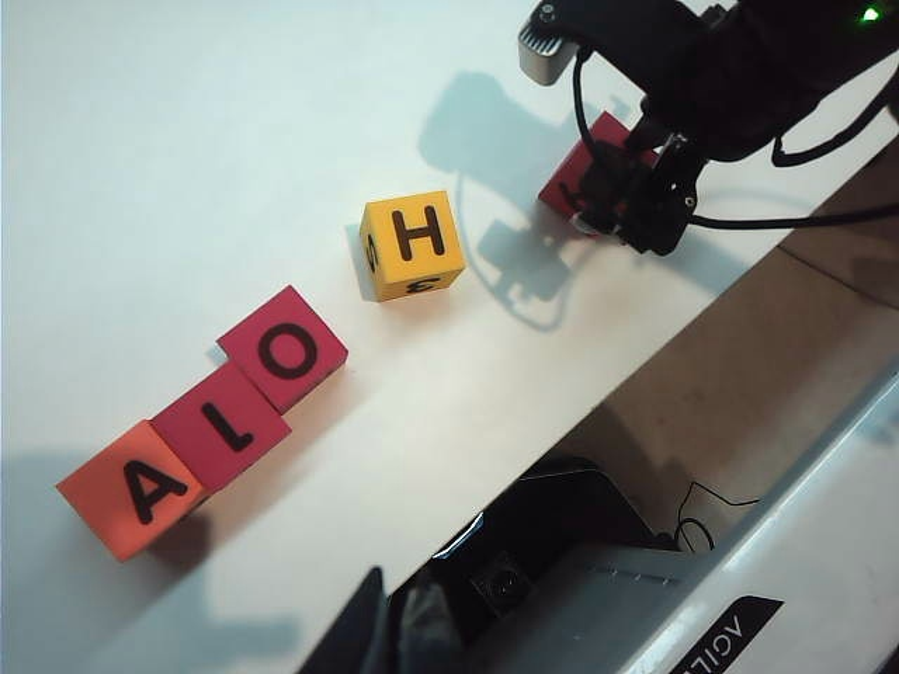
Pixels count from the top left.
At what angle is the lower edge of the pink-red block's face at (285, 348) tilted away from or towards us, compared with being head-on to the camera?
Towards by 7 degrees

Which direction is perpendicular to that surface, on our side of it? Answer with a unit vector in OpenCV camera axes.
[0.24, -0.14, -0.96]

